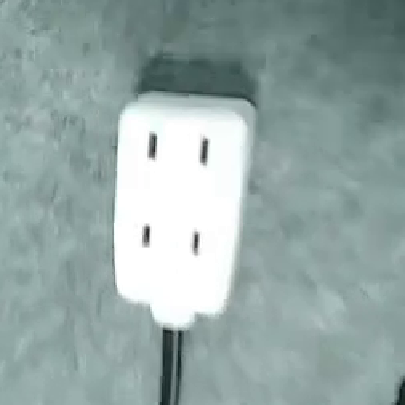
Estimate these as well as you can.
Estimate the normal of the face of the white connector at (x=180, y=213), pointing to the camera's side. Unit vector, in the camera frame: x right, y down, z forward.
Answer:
[-0.15, 0.25, -0.96]
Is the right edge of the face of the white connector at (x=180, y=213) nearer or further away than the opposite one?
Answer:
nearer
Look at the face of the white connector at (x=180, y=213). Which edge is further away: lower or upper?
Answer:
the lower edge
